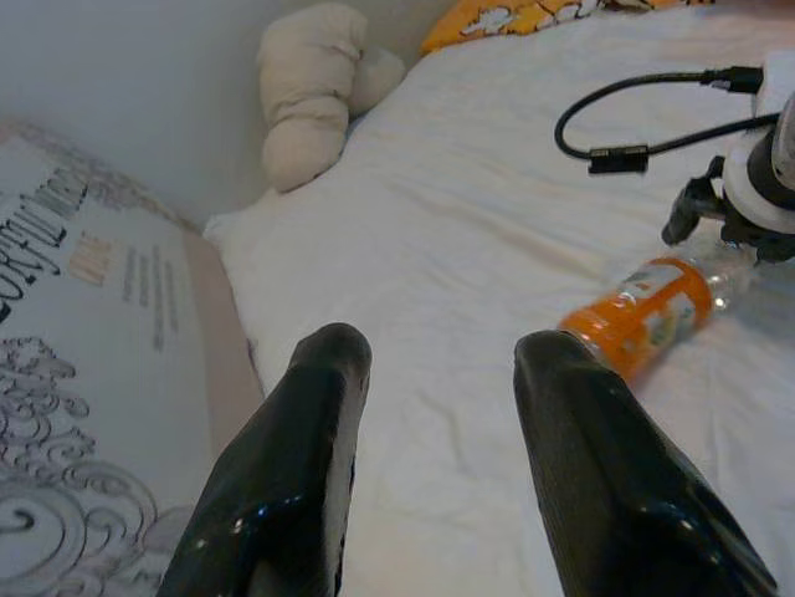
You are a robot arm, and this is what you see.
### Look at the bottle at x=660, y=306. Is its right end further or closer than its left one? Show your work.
Ends: right x=748, y=244; left x=582, y=361
Axis, left to right (right, down, forward): [0.84, -0.49, 0.24]
Result: Further

